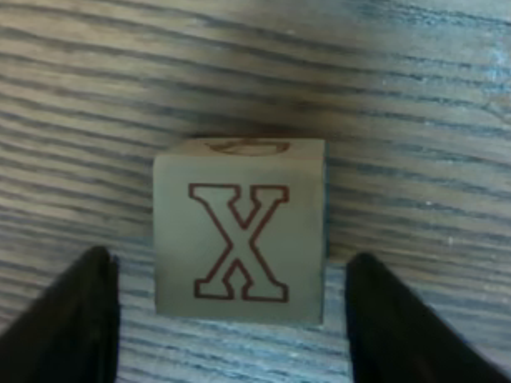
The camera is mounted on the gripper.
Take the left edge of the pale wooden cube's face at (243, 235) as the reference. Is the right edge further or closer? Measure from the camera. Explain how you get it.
Normal (right, down, forward): x=-0.16, y=0.22, z=-0.96
Result: closer
